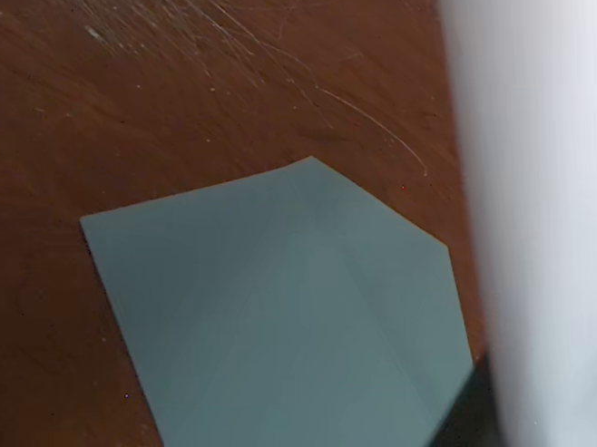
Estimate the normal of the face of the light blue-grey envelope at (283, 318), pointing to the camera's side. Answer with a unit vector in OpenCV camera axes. x=0.31, y=-0.63, z=-0.71
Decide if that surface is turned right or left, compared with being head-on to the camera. Right
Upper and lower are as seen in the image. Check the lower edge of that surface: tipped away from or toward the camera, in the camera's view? Toward
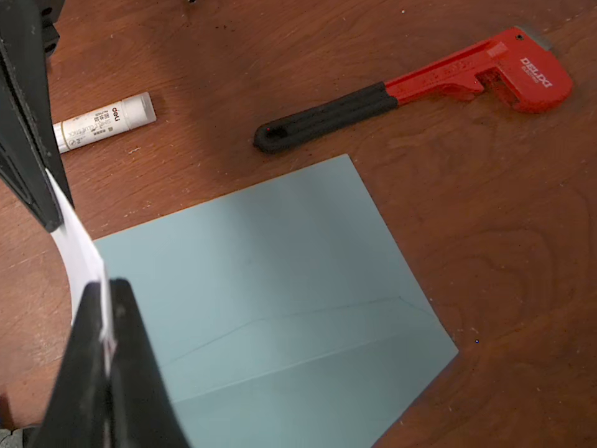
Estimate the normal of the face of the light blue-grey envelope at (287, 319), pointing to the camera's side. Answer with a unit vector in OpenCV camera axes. x=0.15, y=-0.18, z=-0.97
